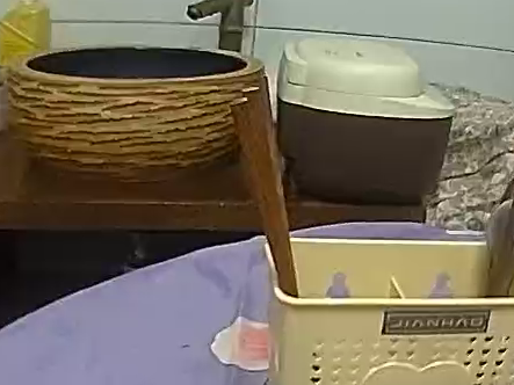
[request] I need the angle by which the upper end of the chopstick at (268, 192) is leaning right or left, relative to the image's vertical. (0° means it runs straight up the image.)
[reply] 12 degrees left
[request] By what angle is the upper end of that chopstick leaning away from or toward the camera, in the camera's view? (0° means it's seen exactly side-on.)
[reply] 27 degrees toward the camera
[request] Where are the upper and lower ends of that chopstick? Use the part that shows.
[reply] (247, 86) and (291, 297)
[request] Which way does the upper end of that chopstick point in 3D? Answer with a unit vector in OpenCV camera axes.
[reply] [-0.19, -0.88, -0.43]
